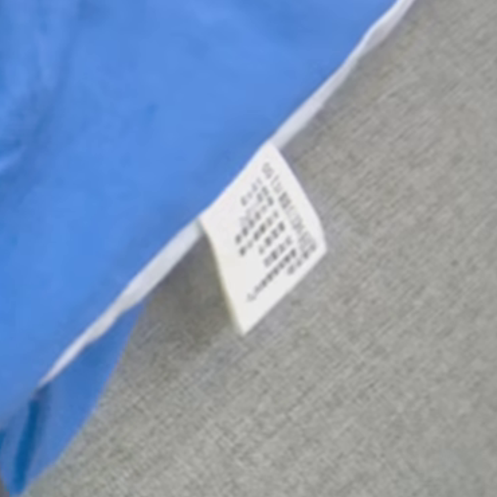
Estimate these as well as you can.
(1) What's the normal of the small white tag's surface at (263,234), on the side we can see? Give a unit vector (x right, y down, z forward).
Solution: [0.76, -0.12, -0.64]
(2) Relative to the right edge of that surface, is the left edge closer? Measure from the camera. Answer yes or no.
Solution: yes
